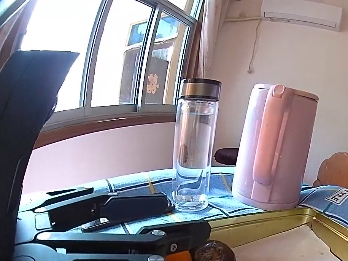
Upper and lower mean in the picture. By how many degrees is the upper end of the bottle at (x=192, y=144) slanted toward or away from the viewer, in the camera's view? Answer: 5° toward the viewer
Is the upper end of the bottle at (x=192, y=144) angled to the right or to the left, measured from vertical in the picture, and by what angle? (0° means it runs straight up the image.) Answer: 5° to the right
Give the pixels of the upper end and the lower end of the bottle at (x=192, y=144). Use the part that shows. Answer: (x=200, y=78) and (x=188, y=211)
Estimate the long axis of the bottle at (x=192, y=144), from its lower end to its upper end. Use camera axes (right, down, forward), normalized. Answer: x=0.04, y=-1.00, z=-0.03
